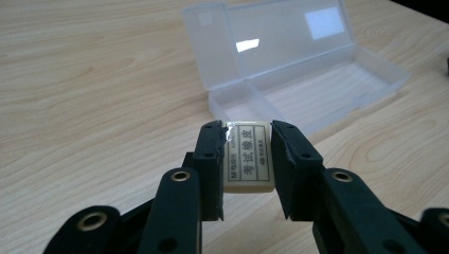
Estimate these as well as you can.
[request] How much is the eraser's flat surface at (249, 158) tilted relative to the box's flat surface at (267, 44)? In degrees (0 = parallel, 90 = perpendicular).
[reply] 38 degrees
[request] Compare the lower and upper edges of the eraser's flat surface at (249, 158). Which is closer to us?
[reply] the lower edge
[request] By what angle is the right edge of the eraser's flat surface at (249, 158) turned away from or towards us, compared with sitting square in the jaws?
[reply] away from us by 6 degrees
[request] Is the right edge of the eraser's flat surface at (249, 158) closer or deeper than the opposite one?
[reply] deeper
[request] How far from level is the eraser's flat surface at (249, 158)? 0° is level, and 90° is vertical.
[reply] 7 degrees
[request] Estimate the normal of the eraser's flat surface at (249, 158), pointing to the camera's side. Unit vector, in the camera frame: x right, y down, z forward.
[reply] [0.11, -0.56, -0.82]
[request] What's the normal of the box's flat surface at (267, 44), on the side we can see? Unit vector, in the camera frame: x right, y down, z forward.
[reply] [0.44, 0.00, -0.90]
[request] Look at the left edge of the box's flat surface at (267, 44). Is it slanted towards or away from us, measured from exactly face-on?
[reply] towards us
